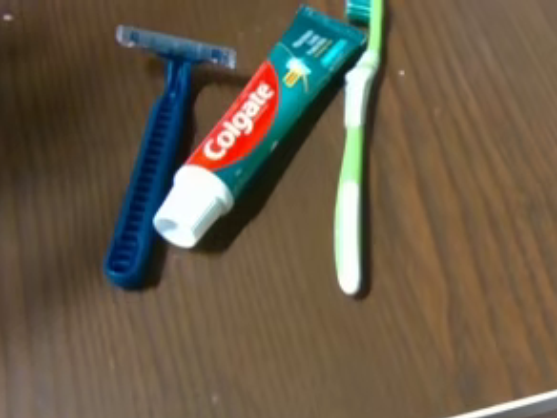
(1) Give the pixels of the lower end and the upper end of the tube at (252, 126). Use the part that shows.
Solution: (165, 239) and (341, 11)
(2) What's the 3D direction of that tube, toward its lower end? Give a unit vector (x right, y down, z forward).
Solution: [-0.43, 0.67, -0.60]
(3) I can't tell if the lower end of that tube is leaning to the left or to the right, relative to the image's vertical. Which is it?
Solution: left
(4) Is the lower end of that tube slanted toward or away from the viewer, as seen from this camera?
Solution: toward
